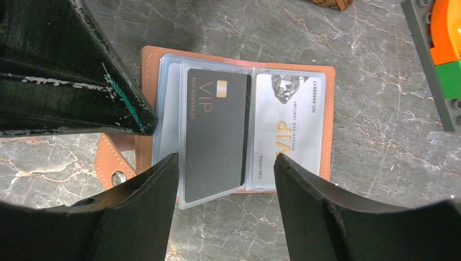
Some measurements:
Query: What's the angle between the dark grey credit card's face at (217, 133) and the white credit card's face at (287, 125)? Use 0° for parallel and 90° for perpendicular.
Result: 30°
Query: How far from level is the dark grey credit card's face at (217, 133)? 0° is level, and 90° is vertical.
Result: 33°
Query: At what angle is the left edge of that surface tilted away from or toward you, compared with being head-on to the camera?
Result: 38° toward me
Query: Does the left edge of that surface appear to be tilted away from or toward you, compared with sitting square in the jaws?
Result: toward me
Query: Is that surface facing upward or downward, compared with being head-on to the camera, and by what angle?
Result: 12° downward
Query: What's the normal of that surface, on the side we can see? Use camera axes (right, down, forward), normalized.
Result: x=0.65, y=0.16, z=-0.75
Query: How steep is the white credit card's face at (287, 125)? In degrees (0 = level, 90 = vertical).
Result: 9°
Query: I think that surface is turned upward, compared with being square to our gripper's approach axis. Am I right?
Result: yes
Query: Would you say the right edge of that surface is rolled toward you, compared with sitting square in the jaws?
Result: no
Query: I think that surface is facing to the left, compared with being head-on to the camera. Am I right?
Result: no
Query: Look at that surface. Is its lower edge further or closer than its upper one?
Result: further
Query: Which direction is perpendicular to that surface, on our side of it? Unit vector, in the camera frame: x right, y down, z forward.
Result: x=0.18, y=0.17, z=-0.97
